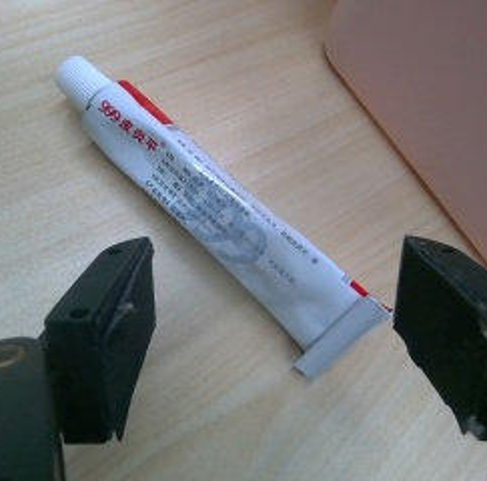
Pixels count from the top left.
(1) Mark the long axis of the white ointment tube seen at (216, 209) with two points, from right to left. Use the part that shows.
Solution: (364, 342) and (59, 67)
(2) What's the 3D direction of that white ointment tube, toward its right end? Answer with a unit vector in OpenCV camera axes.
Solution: [0.74, 0.67, -0.03]
